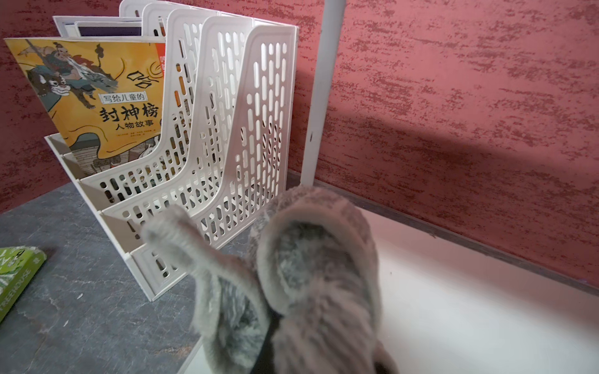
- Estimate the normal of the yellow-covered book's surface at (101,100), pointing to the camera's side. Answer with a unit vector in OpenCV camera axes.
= x=0.55, y=0.57, z=-0.61
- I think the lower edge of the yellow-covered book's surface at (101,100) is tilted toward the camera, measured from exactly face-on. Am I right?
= No
